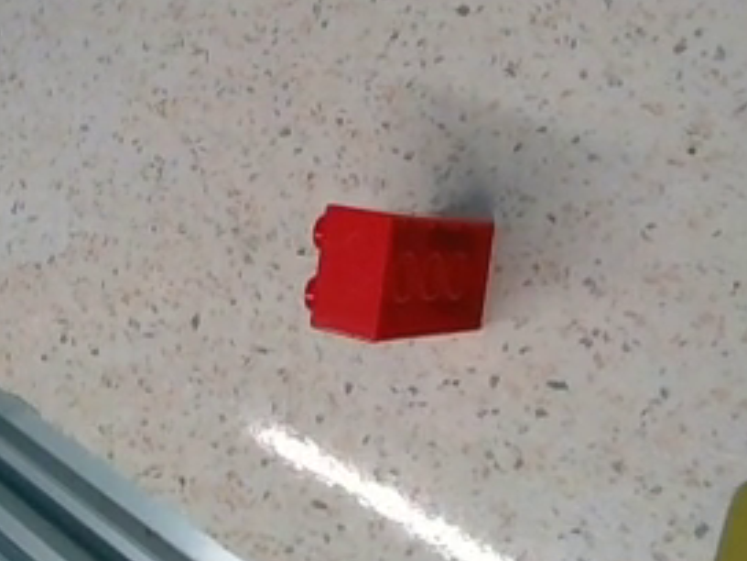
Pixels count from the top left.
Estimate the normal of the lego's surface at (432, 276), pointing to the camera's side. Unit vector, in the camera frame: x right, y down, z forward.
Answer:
[0.84, 0.18, -0.52]
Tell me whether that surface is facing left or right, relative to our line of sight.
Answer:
Right
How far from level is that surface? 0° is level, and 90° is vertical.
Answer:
86 degrees
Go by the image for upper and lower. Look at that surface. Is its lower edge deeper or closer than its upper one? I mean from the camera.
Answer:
Deeper
